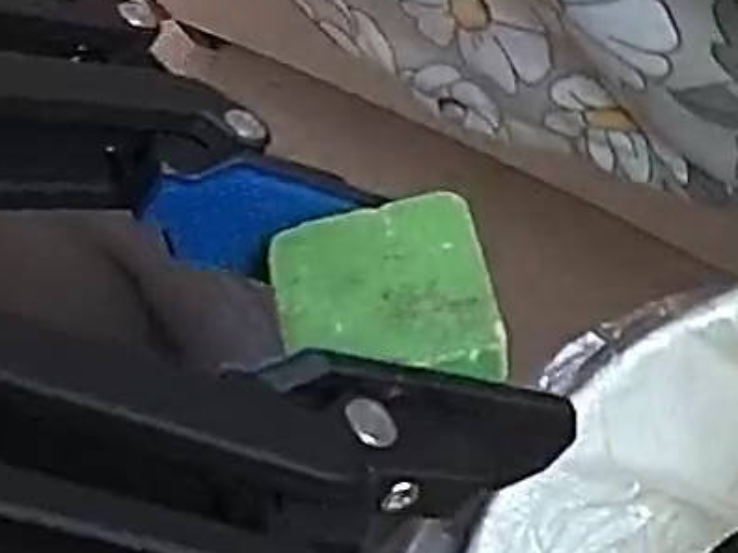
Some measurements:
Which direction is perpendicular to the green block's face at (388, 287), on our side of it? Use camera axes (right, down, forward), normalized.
x=-0.07, y=-0.59, z=-0.80
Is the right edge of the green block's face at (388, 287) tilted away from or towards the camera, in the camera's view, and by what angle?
towards the camera by 4°
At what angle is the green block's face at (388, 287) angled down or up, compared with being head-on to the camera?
up by 36°
